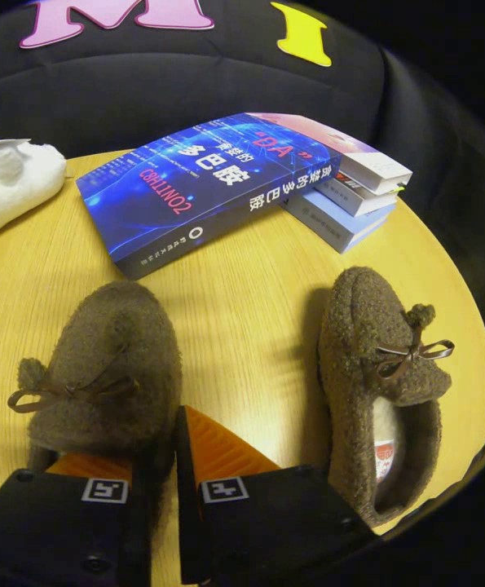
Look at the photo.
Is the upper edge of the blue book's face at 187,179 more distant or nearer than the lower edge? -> More distant.
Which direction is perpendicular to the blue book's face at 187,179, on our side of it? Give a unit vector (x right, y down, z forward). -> [-0.02, -0.42, -0.91]
